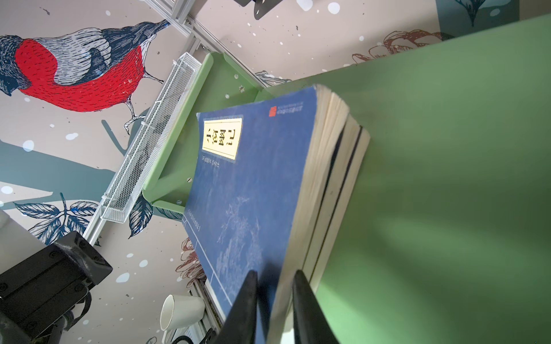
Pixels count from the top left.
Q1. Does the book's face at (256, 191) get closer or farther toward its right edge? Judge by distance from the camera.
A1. closer

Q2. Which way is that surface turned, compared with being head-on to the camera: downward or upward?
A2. up

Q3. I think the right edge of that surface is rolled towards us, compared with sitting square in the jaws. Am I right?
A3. yes

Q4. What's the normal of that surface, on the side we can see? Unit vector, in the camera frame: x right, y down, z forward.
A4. (-0.79, -0.19, -0.59)

